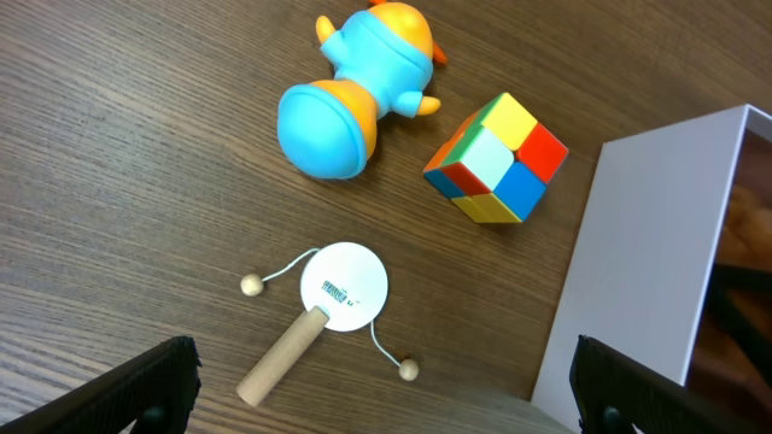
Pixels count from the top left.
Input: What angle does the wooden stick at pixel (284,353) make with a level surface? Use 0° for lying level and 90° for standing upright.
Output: 6°
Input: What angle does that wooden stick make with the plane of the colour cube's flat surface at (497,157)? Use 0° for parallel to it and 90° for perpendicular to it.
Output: 6°
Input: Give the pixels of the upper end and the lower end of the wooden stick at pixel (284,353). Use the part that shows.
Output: (321,310) and (244,400)
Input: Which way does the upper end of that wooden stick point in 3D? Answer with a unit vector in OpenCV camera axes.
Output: (0.62, -0.72, 0.30)
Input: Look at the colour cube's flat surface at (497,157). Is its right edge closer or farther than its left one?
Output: farther
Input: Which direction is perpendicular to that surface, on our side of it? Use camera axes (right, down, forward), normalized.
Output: (0.27, -0.04, -0.96)
